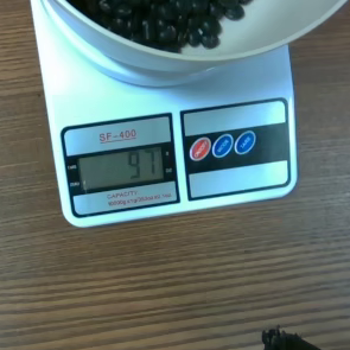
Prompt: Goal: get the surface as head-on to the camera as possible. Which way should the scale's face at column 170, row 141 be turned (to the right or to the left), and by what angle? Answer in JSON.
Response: {"turn": "left", "degrees": 15}

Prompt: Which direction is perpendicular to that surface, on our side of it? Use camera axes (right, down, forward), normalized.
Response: [0.27, 0.05, -0.96]

